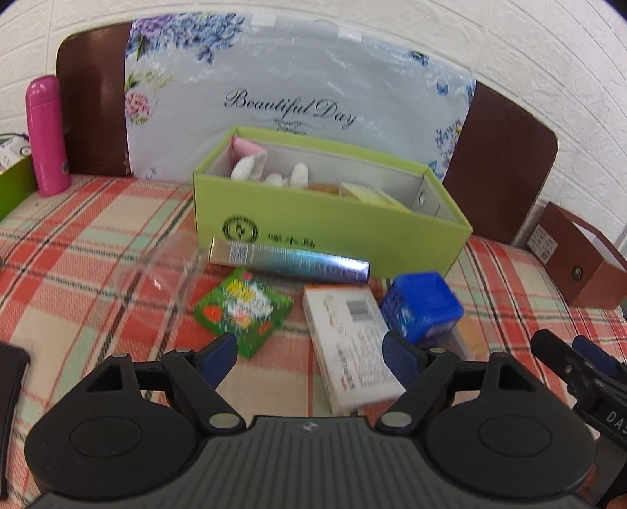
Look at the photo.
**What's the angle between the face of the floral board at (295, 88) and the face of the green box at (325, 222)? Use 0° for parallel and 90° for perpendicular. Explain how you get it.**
Normal (right, down, forward): [0.01, 0.62, -0.79]
Other normal: [-0.03, 0.67, -0.75]
Result: 4°

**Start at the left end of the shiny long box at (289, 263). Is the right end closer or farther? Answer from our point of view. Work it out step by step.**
Ends: right (369, 277); left (208, 248)
Axis, left to right (right, down, forward): [0.96, 0.18, 0.21]
Result: farther

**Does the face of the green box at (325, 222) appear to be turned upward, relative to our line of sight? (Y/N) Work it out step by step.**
Normal (right, down, forward): [-0.03, 0.67, -0.75]
Result: N

